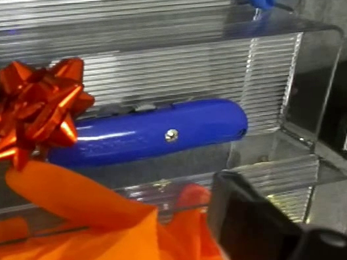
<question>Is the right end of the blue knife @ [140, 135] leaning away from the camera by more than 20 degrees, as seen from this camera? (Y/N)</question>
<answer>Y</answer>
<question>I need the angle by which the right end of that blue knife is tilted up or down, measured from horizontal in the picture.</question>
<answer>Up by 13 degrees.</answer>
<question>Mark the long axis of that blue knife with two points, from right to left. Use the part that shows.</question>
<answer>[245, 112] and [47, 156]</answer>
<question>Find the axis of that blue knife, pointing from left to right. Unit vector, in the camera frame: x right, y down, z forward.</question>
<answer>(0.83, -0.20, 0.52)</answer>
